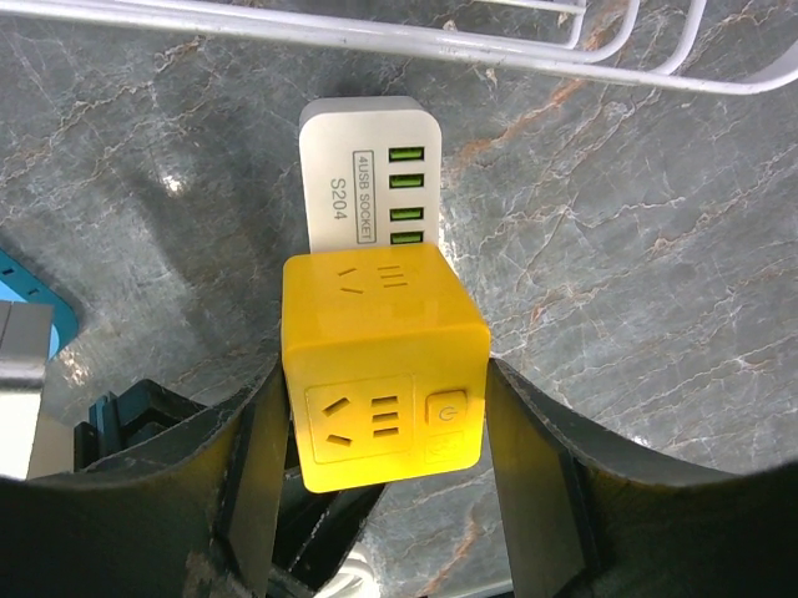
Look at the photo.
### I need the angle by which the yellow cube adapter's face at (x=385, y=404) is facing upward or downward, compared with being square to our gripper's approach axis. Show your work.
Normal (right, down, forward): (0.18, 0.35, -0.92)
Fingers: (-0.01, -0.76, 0.65)
Result: Up by 28 deg.

